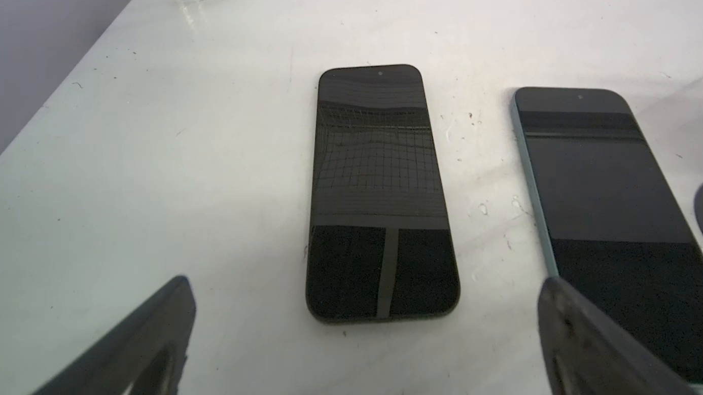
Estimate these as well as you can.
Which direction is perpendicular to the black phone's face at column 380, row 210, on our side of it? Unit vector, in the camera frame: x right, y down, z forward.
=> x=-0.05, y=-0.43, z=-0.90
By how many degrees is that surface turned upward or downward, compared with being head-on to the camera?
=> 24 deg upward
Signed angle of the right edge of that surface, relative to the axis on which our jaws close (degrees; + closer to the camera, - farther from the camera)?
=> 1
